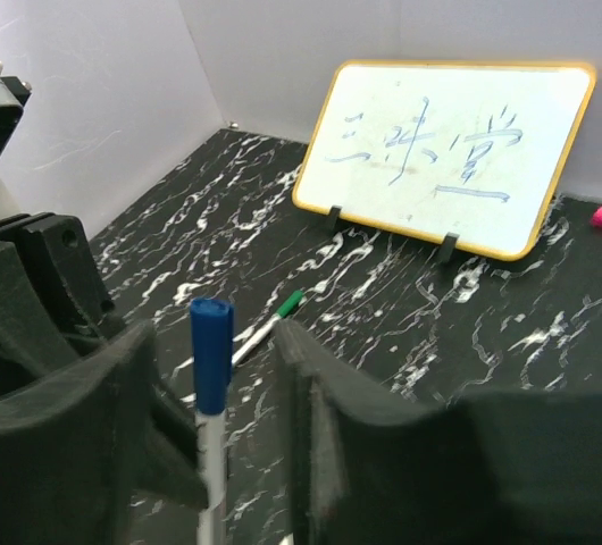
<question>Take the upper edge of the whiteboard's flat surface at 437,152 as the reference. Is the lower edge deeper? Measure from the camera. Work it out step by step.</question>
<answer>Normal (right, down, forward): [-0.45, -0.18, -0.87]
Result: nope</answer>
